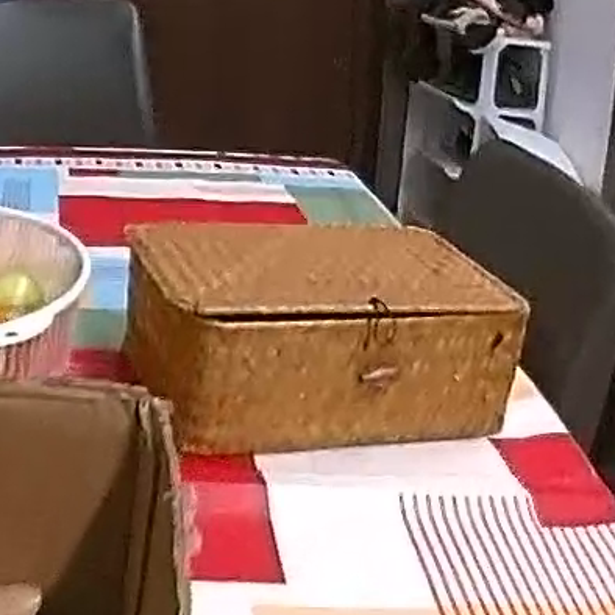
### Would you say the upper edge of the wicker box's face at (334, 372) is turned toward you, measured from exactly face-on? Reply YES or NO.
YES

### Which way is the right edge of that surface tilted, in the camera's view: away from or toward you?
away

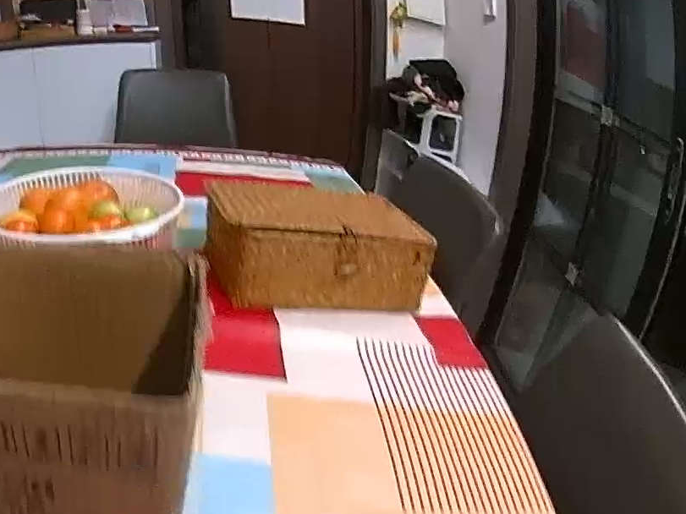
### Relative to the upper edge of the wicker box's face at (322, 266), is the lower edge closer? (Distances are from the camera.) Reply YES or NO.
NO

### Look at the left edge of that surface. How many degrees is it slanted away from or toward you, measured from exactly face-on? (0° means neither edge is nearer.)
24° toward

